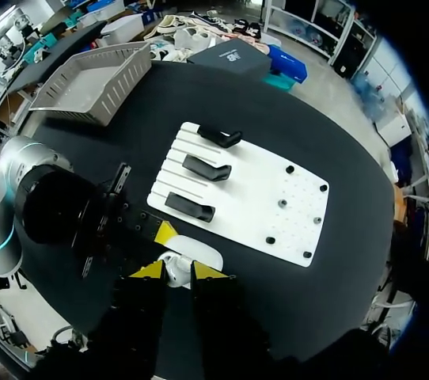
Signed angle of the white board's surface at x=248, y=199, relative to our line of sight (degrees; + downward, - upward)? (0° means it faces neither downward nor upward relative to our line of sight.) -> -9
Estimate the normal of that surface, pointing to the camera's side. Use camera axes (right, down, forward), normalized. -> [0.06, -0.20, -0.98]
